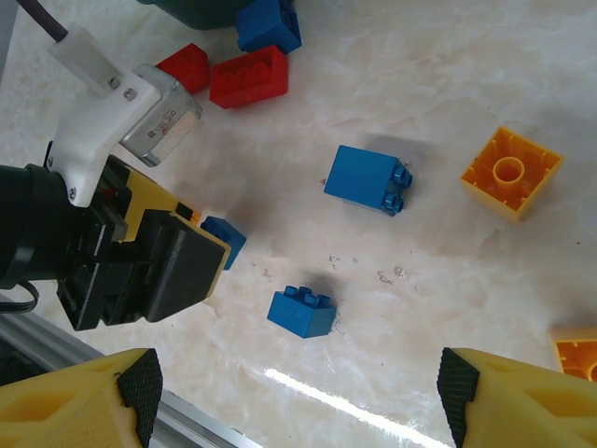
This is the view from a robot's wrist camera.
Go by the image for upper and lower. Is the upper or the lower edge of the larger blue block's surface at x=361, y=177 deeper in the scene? The upper edge.
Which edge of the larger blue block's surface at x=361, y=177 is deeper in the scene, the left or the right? The left edge.
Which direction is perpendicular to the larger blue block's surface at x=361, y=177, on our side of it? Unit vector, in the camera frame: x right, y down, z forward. (-0.49, -0.14, -0.86)
